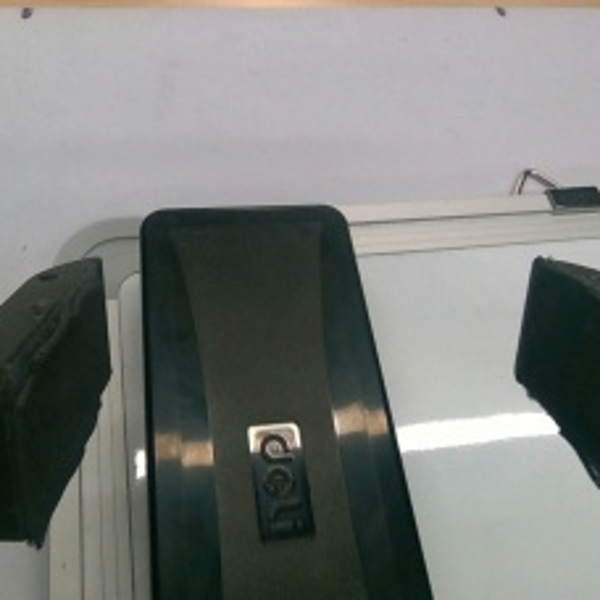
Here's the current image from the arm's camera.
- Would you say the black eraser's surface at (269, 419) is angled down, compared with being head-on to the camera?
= no
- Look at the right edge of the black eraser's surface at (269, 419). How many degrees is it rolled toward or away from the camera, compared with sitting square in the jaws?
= away by 6°
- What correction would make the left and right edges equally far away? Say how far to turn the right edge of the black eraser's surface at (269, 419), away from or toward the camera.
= turn it toward the camera by 7°
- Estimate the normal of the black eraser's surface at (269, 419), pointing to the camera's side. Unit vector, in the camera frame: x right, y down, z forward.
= [0.16, -0.45, -0.88]
